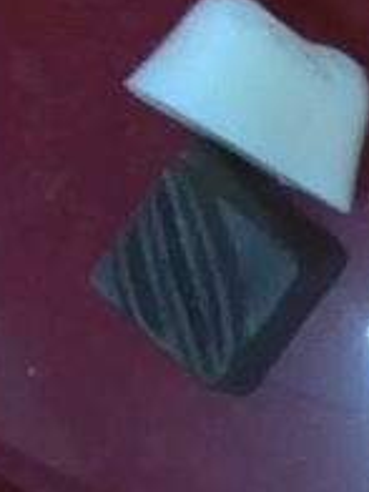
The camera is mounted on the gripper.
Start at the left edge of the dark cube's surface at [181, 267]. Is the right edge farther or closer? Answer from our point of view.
closer
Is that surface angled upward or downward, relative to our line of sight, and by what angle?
downward by 1°
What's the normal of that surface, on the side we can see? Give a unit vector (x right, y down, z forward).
(-0.23, 0.01, -0.97)
